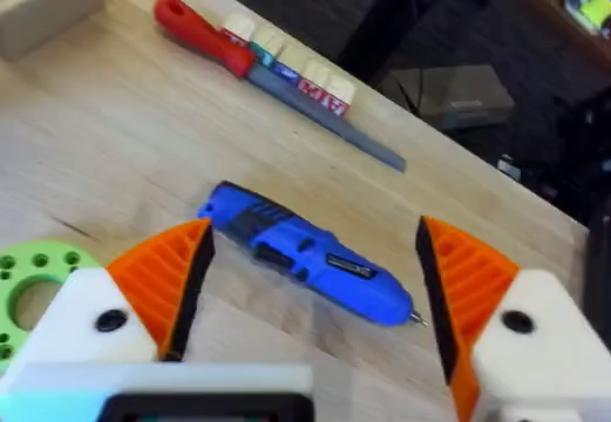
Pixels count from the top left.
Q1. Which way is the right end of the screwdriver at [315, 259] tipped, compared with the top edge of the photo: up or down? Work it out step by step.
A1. Ends: right [427, 327]; left [209, 195]
Result: Down.

